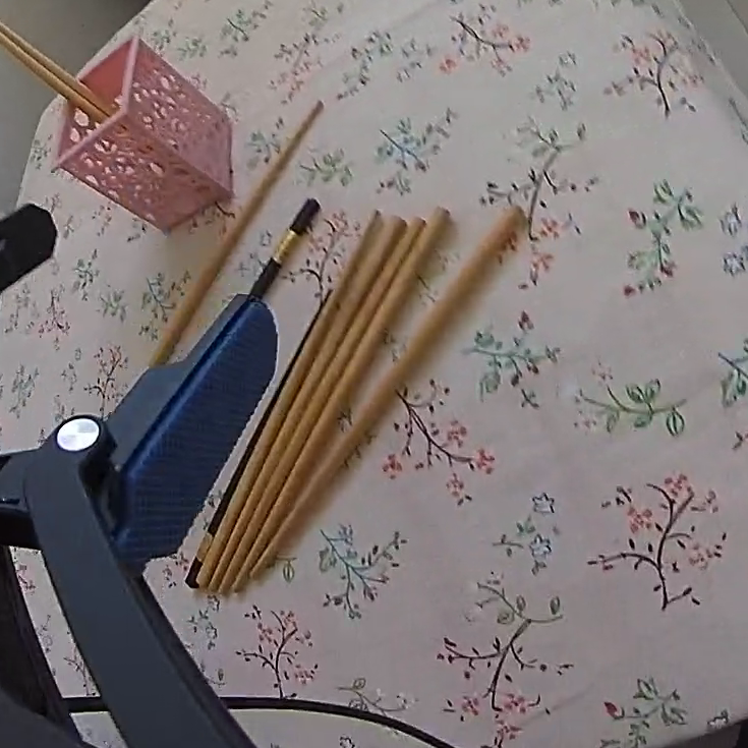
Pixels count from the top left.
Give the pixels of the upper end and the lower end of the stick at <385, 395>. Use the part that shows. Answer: <516, 207> and <254, 576>
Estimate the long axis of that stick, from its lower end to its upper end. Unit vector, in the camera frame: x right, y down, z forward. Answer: [0.56, -0.80, -0.21]
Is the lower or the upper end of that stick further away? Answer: the lower end
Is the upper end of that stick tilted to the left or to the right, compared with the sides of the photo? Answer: to the right
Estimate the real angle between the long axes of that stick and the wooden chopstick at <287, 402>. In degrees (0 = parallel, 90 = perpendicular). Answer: 9 degrees
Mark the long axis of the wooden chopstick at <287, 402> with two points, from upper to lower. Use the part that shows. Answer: <384, 216> and <199, 586>
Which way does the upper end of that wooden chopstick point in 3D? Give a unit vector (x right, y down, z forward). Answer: [0.46, -0.88, -0.12]
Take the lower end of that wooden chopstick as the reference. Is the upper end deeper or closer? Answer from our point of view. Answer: closer
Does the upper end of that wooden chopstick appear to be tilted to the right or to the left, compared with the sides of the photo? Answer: to the right
